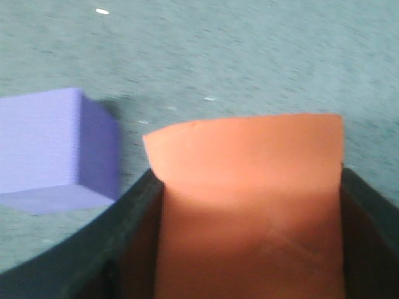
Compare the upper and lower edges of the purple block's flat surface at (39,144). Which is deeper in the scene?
upper
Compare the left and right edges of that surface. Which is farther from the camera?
left
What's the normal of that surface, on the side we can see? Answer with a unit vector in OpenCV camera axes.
[-0.24, -0.28, -0.93]
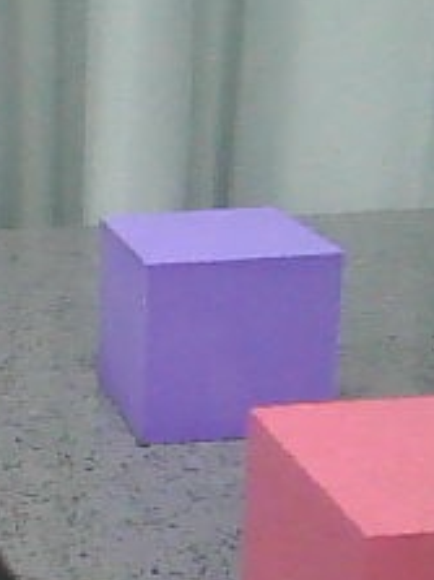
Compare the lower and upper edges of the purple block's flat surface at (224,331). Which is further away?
lower
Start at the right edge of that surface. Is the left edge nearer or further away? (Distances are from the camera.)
nearer
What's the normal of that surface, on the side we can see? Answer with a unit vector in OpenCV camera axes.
[0.30, 0.30, -0.91]
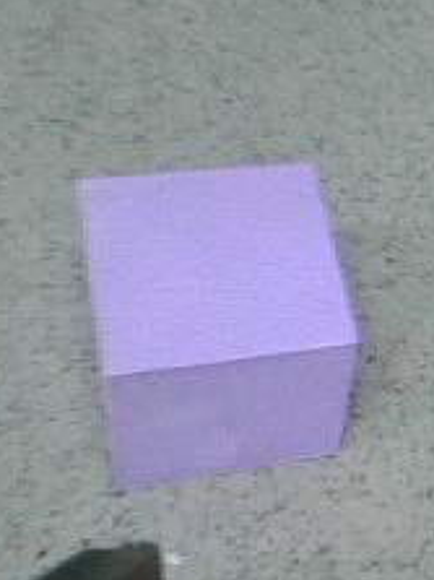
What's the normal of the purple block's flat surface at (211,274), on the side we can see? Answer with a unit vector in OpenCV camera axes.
[0.00, -0.59, -0.81]
